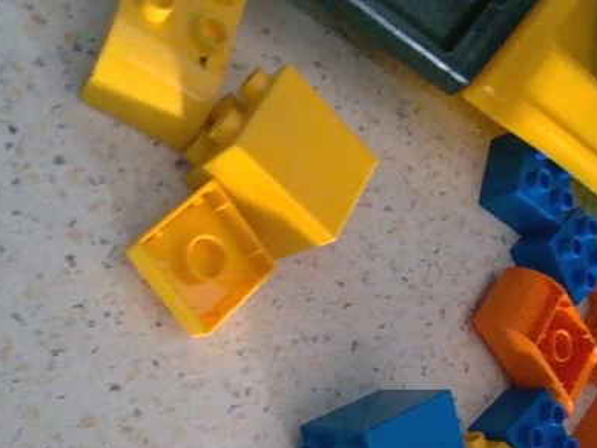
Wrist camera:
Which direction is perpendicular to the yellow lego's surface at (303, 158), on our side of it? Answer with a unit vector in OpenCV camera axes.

(0.56, -0.22, -0.80)

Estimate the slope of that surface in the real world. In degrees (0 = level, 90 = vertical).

1°

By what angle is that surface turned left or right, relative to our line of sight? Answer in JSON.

{"direction": "right", "degrees": 36}

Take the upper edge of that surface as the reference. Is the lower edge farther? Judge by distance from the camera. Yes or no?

no

